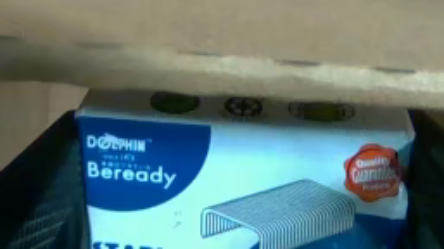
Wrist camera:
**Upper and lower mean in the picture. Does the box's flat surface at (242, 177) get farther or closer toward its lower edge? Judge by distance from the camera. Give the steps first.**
Normal (right, down, forward): [-0.06, 0.48, -0.87]
Result: farther

